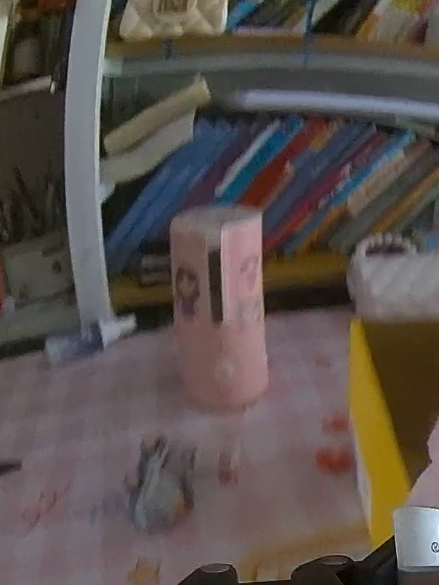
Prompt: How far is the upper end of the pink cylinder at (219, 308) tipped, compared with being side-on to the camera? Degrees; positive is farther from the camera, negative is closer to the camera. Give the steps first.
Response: Ends: upper (218, 206); lower (228, 410)
Axis, lower to upper (right, down, forward): [-0.06, -0.94, -0.34]
Result: -22

